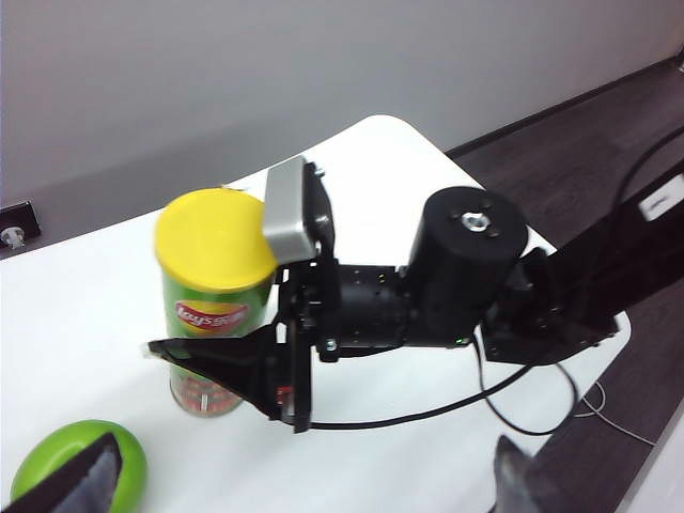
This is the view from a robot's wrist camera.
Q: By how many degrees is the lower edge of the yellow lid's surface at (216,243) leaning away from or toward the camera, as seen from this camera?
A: Toward by 38 degrees.
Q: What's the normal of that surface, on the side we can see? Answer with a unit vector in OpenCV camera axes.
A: x=0.22, y=-0.60, z=-0.77
